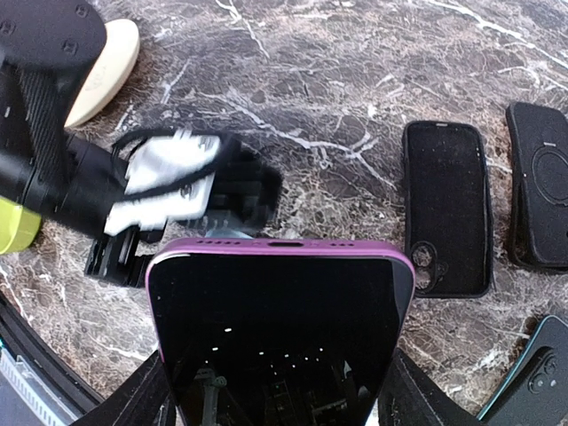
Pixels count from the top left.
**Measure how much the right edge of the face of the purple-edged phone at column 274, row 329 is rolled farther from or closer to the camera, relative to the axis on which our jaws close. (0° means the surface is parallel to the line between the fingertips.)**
1° farther from the camera

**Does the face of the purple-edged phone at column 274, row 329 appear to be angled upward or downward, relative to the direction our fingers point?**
Upward

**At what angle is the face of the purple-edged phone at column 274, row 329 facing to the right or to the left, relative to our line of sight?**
0°

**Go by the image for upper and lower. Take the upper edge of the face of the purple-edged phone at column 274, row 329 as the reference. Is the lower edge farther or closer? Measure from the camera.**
Farther

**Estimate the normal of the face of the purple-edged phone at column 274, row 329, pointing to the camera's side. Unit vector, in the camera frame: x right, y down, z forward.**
[0.03, 0.27, -0.96]

